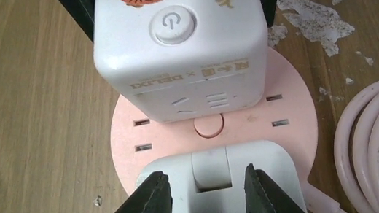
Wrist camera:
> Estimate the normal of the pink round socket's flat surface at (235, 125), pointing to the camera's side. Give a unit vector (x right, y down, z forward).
x=-0.20, y=-0.33, z=-0.92
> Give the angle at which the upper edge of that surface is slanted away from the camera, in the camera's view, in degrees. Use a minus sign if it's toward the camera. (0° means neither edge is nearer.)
15
